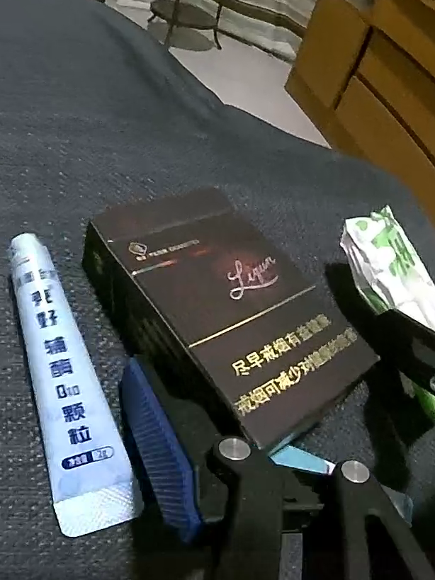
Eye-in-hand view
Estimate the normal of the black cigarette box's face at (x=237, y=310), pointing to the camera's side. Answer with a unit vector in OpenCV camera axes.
[0.32, -0.68, -0.66]
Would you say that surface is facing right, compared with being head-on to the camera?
yep
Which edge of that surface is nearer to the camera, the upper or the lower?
the lower edge
